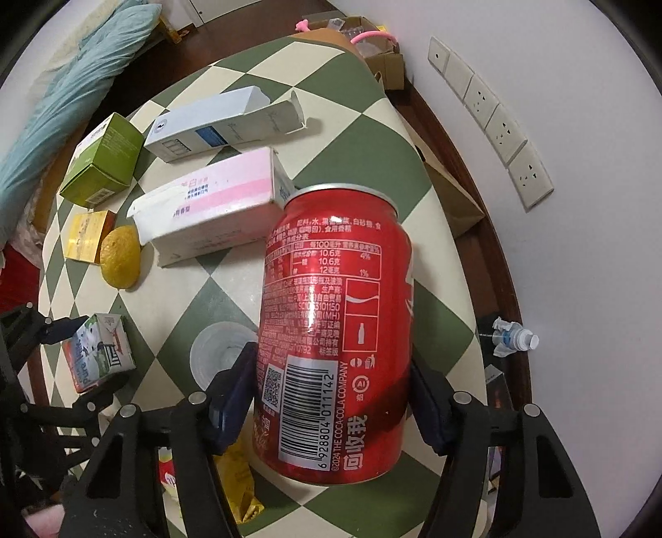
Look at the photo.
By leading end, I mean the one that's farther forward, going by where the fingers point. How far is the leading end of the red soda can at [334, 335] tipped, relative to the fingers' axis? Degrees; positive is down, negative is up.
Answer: -64
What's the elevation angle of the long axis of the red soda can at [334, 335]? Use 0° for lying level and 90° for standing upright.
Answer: 3 deg
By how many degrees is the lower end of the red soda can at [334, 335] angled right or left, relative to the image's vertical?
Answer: Left by 7 deg
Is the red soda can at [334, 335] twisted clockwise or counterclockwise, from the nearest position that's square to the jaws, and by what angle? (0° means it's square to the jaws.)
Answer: Clockwise by 7 deg
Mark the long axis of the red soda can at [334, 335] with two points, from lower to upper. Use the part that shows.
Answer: [315, 484] and [351, 183]
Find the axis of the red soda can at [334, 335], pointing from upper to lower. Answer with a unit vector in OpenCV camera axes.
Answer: x=-0.12, y=0.96, z=-0.25
